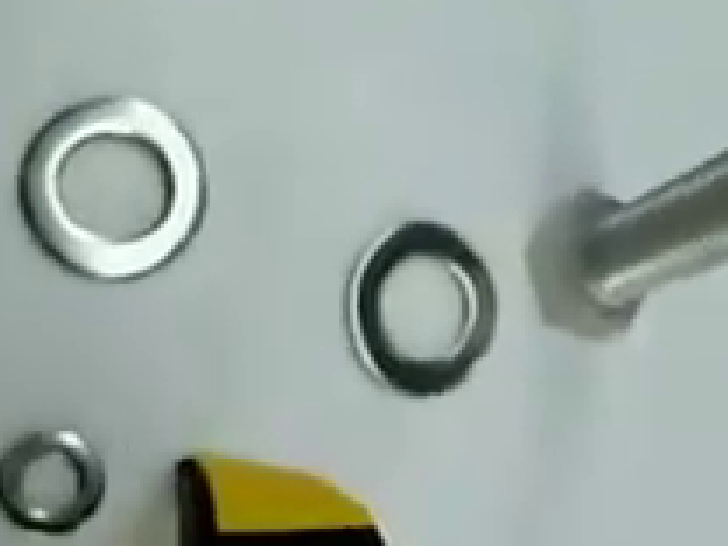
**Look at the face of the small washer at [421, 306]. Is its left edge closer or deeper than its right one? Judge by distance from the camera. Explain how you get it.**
Normal (right, down, forward): [0.43, -0.19, -0.88]
Result: closer

